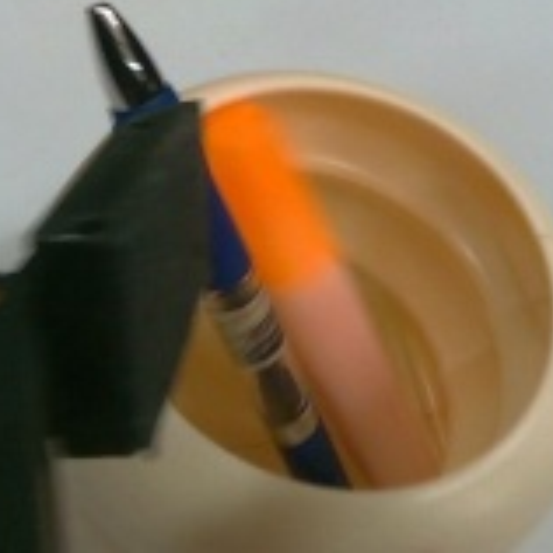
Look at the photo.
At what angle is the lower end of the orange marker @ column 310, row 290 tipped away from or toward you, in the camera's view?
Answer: Away by 8 degrees
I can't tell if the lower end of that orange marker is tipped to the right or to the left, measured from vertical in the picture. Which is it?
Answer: Right
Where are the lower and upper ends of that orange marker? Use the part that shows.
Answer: column 404, row 490 and column 224, row 106
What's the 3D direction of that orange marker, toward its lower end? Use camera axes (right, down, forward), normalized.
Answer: [0.43, 0.90, 0.09]
